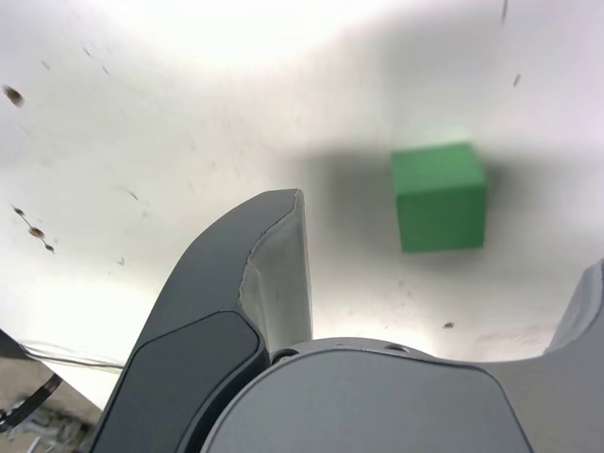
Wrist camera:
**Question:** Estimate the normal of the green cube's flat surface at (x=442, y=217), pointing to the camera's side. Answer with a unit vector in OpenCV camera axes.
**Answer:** x=-0.13, y=0.61, z=-0.78

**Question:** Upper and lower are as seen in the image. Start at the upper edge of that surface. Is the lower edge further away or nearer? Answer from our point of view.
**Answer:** Further away

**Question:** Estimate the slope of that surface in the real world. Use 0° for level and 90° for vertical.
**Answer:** 3°

